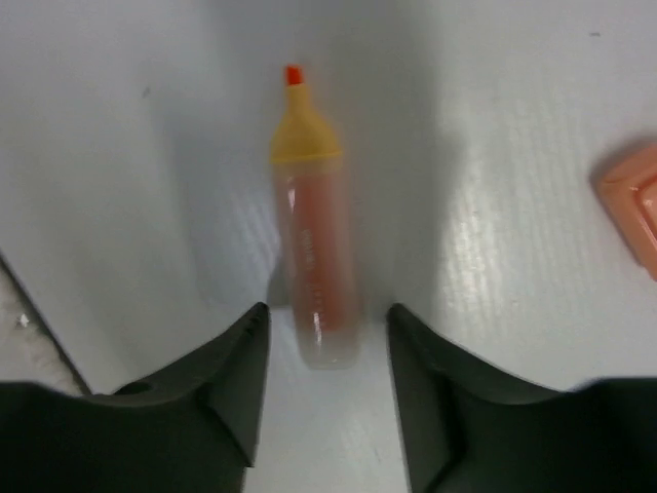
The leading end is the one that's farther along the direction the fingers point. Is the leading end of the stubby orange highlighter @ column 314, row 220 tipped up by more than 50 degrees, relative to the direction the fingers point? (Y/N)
Y
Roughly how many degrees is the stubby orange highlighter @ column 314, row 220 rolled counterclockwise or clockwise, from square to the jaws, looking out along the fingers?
counterclockwise by 6 degrees
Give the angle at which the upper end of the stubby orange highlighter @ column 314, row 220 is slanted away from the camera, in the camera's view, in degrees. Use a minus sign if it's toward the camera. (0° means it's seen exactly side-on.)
-17
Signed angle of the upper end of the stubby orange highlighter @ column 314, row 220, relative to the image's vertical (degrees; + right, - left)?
-7
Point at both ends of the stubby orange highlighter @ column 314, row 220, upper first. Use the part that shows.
column 294, row 65 and column 332, row 366
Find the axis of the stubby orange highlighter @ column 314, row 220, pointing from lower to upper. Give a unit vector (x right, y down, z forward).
(-0.11, -0.94, -0.32)
